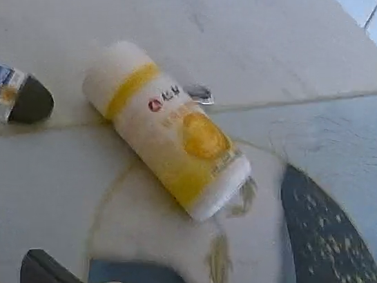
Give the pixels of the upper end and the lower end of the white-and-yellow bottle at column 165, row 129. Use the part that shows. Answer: column 99, row 54 and column 226, row 206
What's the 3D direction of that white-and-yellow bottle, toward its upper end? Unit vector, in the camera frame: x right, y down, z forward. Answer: (-0.65, -0.73, 0.20)
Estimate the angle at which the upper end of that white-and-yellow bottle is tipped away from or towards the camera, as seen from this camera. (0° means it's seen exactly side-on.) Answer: away from the camera by 15 degrees
